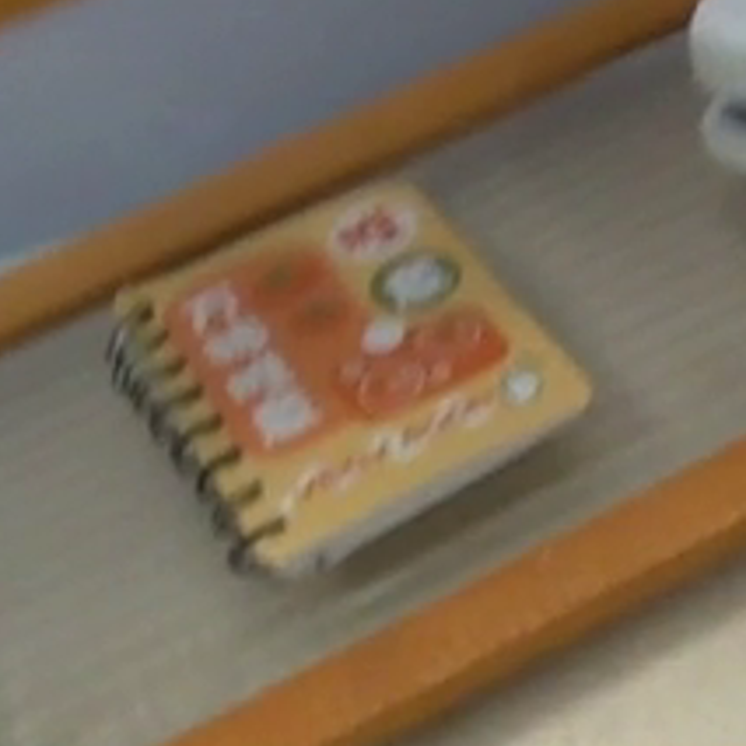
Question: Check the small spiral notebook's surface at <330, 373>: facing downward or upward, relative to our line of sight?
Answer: Up

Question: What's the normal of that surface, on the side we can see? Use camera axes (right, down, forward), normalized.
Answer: [-0.25, -0.74, -0.63]

